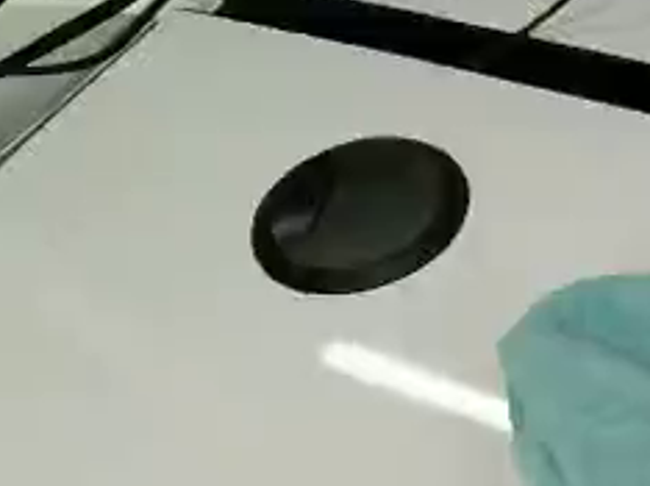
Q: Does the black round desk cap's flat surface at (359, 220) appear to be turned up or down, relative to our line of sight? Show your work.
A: Normal (right, down, forward): [-0.47, -0.64, -0.61]
Result: Up
